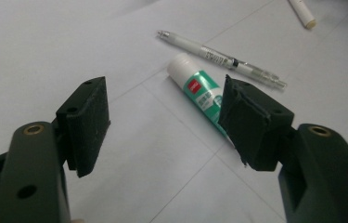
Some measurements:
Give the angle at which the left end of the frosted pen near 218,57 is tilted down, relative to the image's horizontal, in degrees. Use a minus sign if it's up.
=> -23
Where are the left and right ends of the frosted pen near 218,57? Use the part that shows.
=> 158,32 and 285,86
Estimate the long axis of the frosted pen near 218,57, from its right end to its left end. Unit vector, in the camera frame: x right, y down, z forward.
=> x=-0.90, y=-0.43, z=0.03
